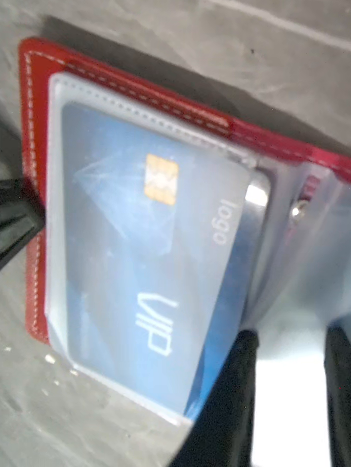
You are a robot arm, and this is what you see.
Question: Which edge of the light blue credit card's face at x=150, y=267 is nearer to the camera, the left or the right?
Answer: Right.

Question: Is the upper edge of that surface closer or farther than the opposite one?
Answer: Closer.

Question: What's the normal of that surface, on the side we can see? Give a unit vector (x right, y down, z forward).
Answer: [-0.48, 0.50, -0.73]

